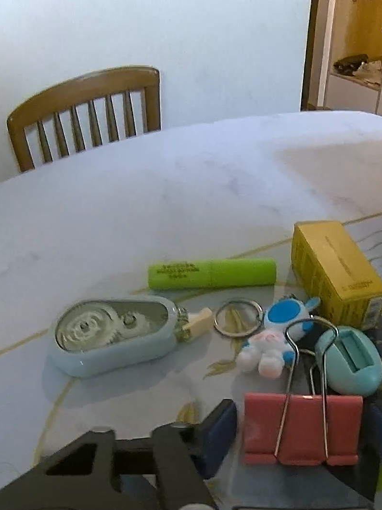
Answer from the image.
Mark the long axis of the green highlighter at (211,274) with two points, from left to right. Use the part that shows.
(147,277) and (276,271)

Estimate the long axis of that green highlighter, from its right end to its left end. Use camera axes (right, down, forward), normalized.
[-1.00, 0.04, 0.06]

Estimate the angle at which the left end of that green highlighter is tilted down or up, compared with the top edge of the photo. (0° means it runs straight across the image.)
3° down

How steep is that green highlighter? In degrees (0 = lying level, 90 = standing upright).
3°

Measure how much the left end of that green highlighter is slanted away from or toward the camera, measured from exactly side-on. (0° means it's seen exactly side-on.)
0°

